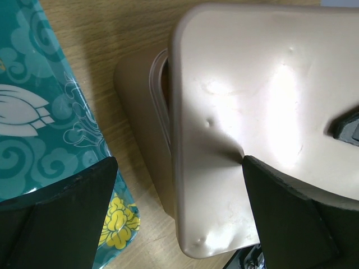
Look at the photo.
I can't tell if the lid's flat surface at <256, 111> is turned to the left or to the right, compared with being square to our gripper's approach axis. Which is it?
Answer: Right
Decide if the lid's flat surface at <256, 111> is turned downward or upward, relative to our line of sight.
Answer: Down
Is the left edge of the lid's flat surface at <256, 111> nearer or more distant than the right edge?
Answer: Nearer
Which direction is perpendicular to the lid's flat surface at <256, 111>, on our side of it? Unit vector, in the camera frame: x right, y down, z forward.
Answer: (0.30, 0.31, -0.90)
